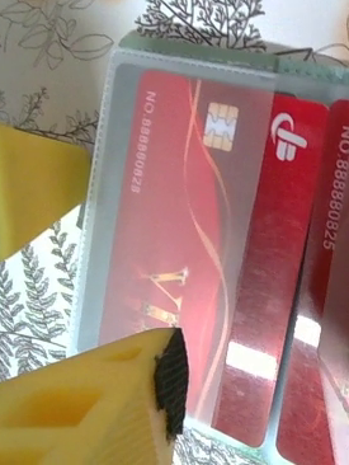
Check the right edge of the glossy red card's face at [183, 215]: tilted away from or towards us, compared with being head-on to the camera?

towards us

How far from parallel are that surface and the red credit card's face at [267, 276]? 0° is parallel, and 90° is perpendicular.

0 deg

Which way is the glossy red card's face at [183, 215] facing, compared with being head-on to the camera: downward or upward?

downward

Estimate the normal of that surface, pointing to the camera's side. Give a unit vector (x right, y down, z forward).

x=-0.62, y=0.16, z=-0.77

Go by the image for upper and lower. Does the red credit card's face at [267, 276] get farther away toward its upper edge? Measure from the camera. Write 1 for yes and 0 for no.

0

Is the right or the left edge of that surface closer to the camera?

the right edge

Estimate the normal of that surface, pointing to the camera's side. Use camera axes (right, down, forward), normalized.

x=-0.63, y=0.16, z=-0.76

